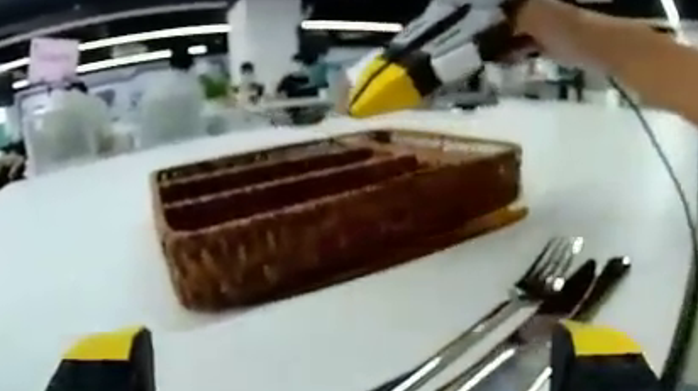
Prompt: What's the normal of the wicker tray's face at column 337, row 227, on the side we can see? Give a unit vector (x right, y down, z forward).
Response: x=0.52, y=0.11, z=-0.85

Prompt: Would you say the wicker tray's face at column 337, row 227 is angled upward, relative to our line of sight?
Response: No

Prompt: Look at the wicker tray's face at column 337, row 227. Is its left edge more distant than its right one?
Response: No

